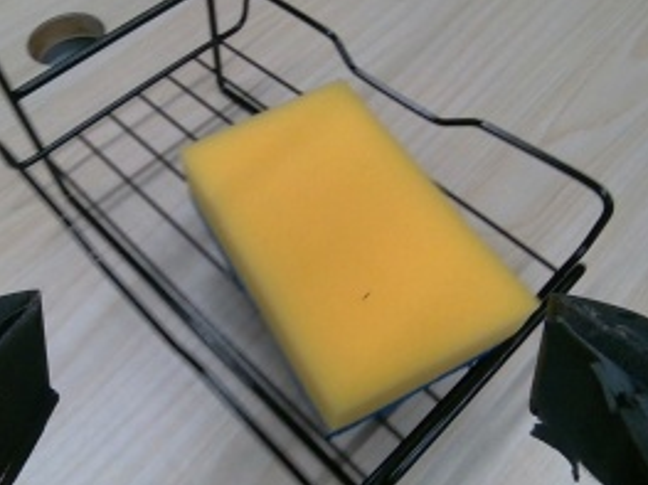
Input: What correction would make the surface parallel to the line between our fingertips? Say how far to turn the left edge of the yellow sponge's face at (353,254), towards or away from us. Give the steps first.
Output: Normal (right, down, forward): [0.05, -0.54, -0.84]
Line between the fingertips: [0.99, 0.01, 0.15]
Result: turn it towards us by 4 degrees
